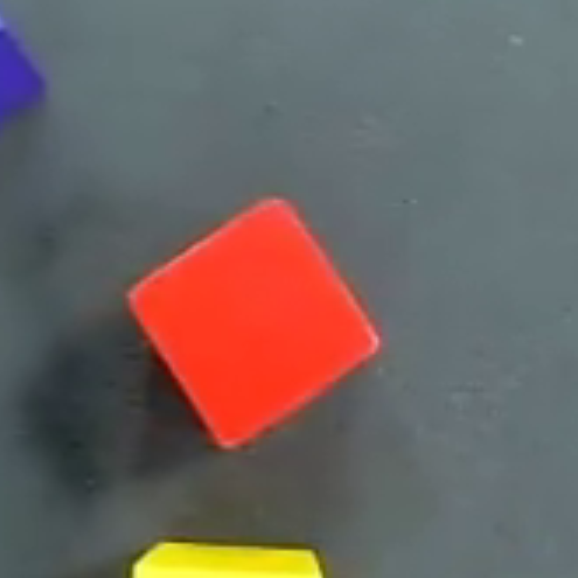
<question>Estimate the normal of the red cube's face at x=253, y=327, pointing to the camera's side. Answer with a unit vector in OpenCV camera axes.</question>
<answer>x=0.02, y=-0.18, z=-0.98</answer>
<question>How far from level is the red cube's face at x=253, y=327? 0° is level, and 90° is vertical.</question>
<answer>0 degrees</answer>
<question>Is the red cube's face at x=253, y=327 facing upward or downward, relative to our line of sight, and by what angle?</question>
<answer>7 degrees upward</answer>
